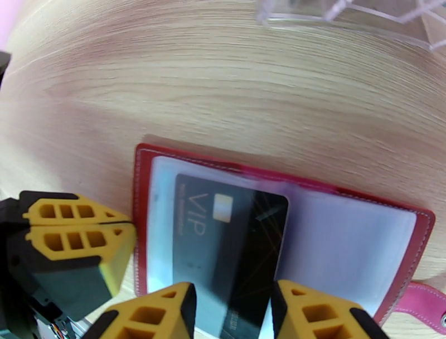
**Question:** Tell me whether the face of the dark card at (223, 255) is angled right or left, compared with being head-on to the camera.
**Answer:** Left

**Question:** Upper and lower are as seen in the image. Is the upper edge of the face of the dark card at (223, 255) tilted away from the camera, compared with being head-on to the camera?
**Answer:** No

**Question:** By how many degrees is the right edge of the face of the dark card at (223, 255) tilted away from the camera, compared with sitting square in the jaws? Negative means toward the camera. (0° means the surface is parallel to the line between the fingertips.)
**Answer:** -20

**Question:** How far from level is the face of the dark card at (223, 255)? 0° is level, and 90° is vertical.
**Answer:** 4°

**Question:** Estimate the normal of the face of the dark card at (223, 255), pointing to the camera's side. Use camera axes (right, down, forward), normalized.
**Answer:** (-0.37, 0.07, -0.93)

